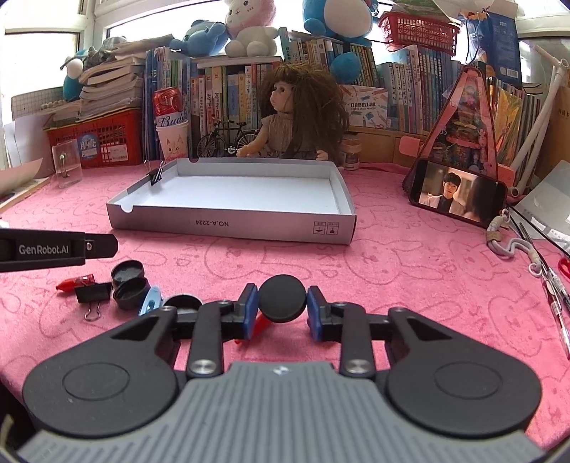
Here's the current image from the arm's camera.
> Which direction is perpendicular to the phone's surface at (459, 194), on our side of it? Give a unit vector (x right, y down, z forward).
(-0.50, -0.05, -0.87)
